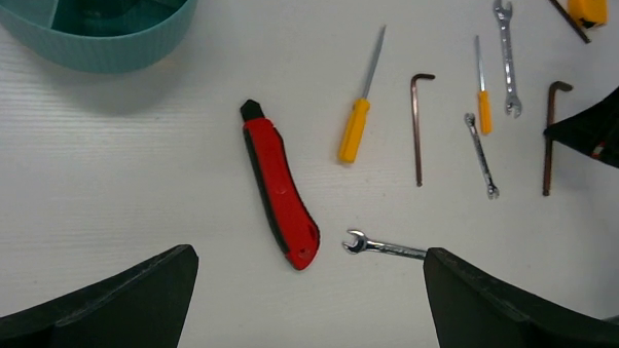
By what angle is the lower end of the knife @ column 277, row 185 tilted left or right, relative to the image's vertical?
19 degrees right
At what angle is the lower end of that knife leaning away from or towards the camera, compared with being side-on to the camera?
1 degree towards
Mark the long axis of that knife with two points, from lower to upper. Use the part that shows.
column 307, row 268 and column 248, row 100
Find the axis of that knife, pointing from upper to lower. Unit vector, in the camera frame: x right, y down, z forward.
(0.32, 0.95, -0.02)
